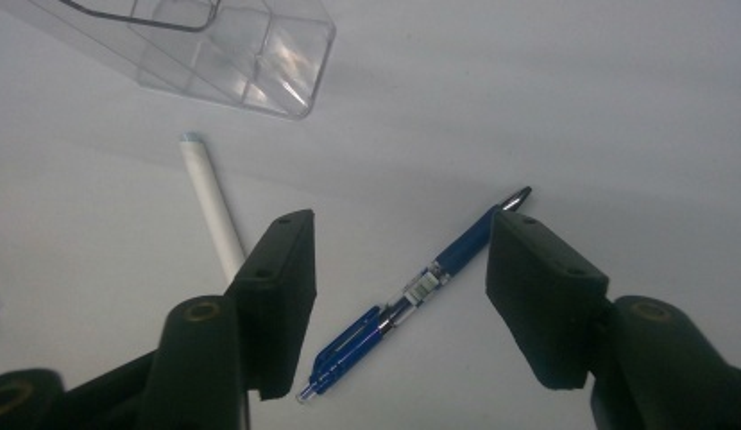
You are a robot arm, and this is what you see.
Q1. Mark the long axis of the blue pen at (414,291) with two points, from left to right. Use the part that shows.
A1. (296,396) and (530,188)

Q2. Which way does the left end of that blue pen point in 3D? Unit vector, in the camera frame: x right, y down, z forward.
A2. [-0.73, 0.68, 0.10]

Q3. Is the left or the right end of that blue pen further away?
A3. left

